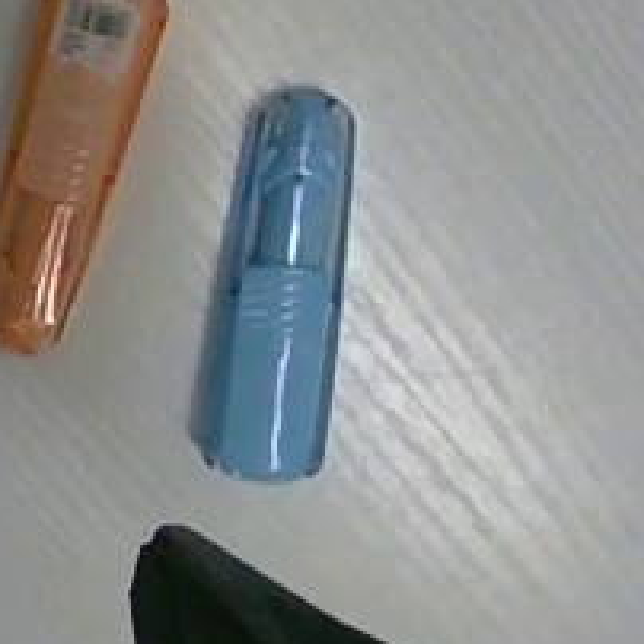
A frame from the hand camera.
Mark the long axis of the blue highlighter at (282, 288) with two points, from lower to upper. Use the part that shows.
(259, 482) and (304, 90)

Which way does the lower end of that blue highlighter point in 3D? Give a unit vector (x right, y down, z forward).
x=-0.11, y=0.99, z=0.13

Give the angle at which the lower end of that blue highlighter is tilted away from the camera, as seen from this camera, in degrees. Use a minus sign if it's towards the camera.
6

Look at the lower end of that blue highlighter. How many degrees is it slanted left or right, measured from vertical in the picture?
left by 7 degrees

